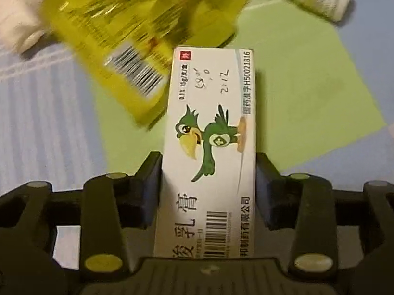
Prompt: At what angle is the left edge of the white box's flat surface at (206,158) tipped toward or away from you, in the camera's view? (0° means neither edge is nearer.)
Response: 0°

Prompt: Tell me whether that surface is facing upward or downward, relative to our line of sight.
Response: up

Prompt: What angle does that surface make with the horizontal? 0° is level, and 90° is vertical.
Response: 2°

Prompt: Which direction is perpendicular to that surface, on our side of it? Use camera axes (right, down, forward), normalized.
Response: x=-0.03, y=-0.25, z=-0.97

